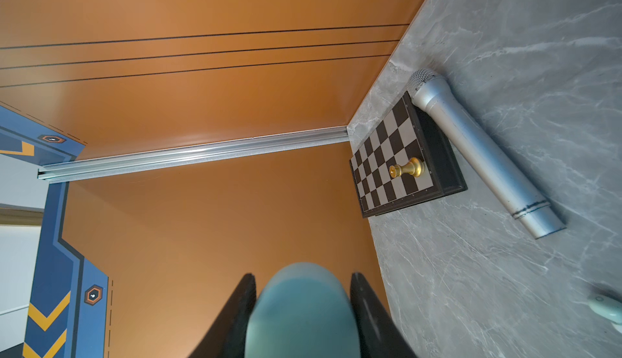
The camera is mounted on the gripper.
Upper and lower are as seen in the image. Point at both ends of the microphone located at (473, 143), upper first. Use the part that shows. (413, 74) and (551, 233)
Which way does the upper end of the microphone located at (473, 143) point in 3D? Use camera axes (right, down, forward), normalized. (-0.28, -0.83, 0.48)
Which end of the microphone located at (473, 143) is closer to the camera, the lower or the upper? lower
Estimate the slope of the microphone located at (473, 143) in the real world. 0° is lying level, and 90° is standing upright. 4°
